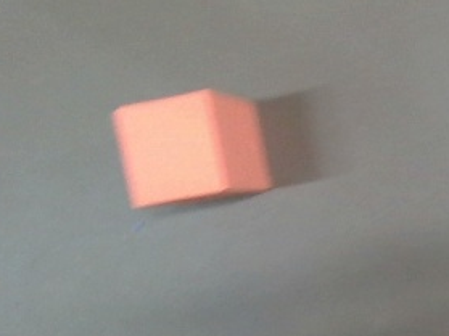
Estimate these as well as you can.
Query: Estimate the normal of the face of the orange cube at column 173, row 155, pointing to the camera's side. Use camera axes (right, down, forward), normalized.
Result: [-0.45, 0.00, -0.89]
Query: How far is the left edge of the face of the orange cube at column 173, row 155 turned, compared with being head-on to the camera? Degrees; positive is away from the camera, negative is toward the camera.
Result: 31
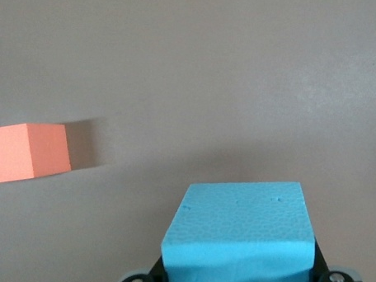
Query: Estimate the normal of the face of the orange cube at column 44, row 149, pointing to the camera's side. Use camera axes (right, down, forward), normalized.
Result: [0.95, -0.14, -0.26]
